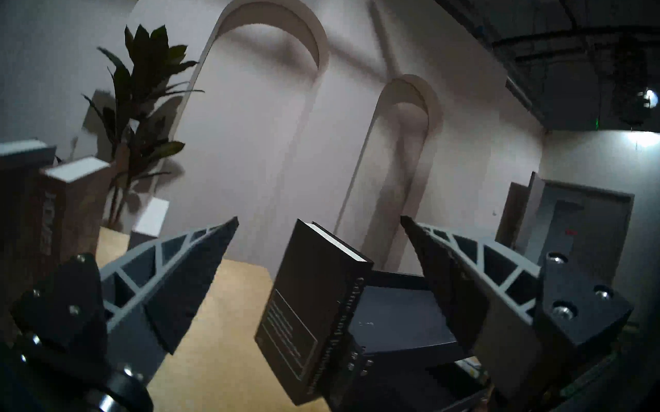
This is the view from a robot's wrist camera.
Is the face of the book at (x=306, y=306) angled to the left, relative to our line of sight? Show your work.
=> Normal (right, down, forward): (-0.73, -0.19, -0.65)
Result: Yes.
